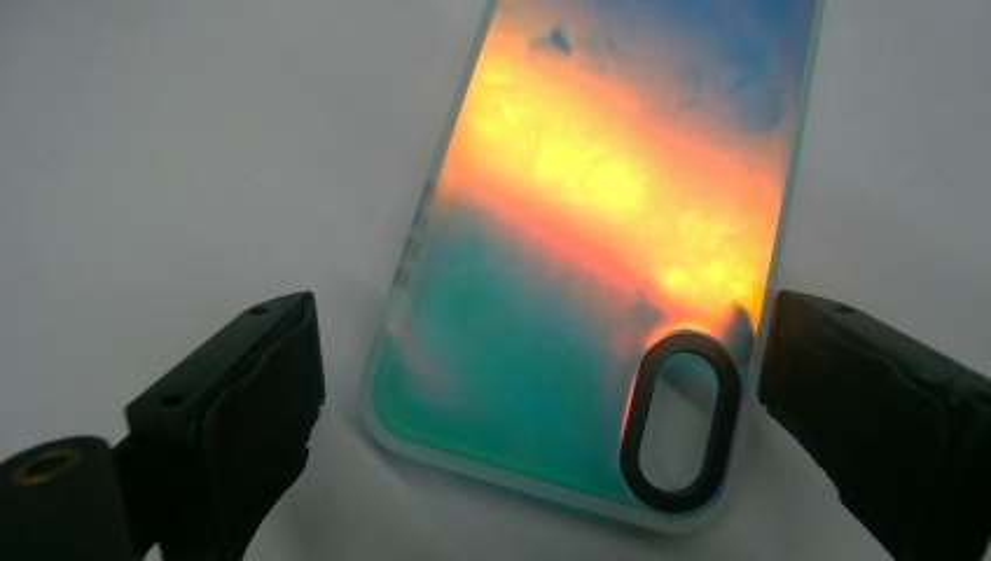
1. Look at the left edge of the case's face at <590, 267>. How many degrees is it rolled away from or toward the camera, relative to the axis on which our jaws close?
3 degrees away from the camera.
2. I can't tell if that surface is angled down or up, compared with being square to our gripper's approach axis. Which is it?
Up.
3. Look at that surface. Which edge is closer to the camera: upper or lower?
The lower edge.
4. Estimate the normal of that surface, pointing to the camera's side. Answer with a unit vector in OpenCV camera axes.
x=-0.04, y=-0.23, z=-0.97
